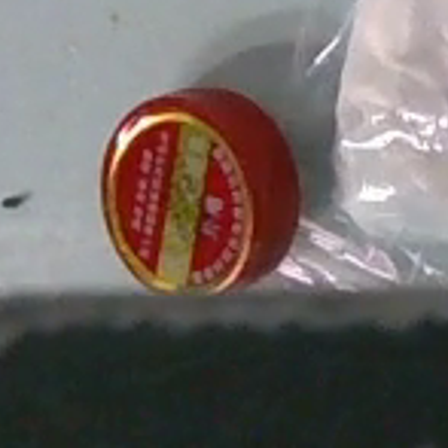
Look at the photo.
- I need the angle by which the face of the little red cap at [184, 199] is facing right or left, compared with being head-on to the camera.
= 30° left
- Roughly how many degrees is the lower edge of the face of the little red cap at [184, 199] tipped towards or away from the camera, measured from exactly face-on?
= 15° away
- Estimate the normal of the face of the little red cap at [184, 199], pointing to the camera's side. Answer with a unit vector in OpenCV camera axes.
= (-0.47, 0.24, -0.85)
